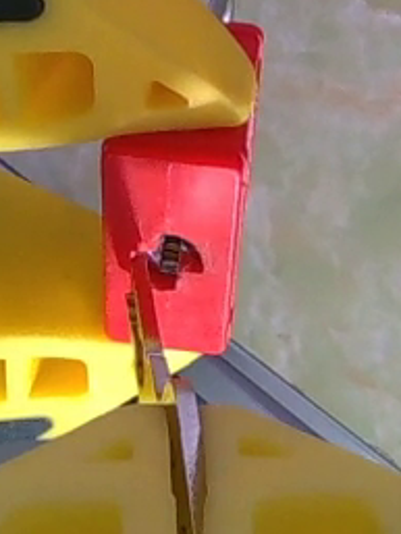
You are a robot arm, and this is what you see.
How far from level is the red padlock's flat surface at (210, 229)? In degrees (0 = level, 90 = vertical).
52°
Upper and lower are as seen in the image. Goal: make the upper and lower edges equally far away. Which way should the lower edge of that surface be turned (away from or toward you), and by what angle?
Turn it toward me by 39°
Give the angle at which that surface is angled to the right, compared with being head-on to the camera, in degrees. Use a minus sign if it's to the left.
-11
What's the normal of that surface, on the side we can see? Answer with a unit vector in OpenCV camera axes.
[-0.15, 0.66, -0.74]
